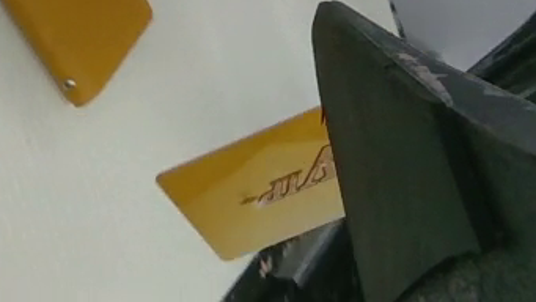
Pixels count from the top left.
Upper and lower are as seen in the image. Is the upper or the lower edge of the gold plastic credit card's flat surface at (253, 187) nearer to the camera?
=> the upper edge
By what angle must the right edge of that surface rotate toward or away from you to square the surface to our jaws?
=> turn it toward me by 1°
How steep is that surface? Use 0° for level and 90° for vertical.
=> 57°
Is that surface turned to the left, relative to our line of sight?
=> no
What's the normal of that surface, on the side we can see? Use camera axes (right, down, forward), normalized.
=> x=0.16, y=0.65, z=-0.74
